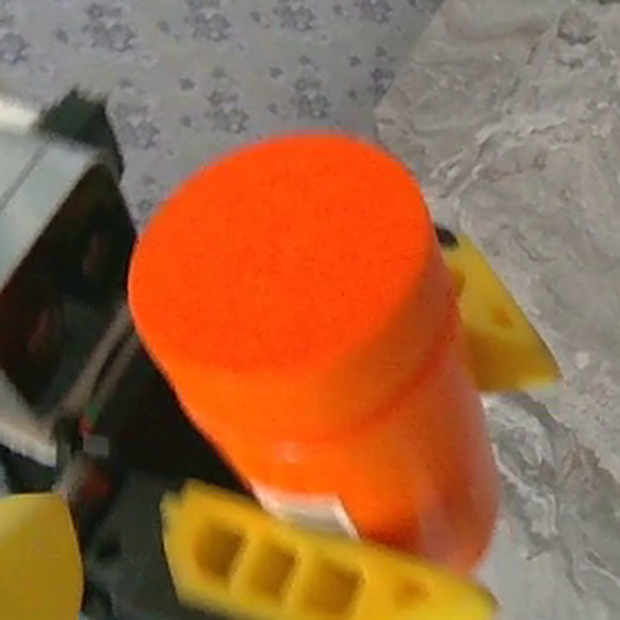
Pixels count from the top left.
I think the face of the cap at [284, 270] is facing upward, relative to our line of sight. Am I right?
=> yes
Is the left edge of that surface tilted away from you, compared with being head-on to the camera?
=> yes
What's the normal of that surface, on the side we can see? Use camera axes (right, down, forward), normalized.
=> x=-0.21, y=-0.52, z=-0.83
